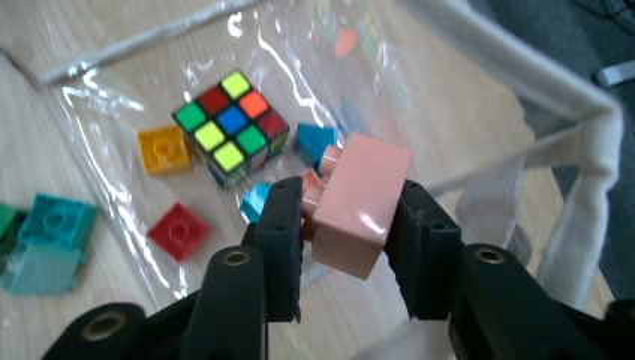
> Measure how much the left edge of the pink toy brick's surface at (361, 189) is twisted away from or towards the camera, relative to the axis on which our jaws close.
0 degrees
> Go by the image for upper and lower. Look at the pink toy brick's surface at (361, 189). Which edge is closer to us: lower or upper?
The lower edge
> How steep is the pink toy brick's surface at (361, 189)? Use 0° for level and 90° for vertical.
24 degrees
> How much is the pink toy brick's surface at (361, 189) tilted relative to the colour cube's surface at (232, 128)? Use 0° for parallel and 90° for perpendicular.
23 degrees
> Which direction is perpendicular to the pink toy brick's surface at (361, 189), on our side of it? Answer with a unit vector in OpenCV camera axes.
(0.01, -0.55, -0.84)
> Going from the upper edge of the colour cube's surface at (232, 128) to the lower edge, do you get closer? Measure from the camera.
Yes
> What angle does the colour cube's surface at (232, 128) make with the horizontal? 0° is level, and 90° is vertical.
1 degree
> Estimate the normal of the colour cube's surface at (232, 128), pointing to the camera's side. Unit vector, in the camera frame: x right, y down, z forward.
(0.19, -0.21, -0.96)
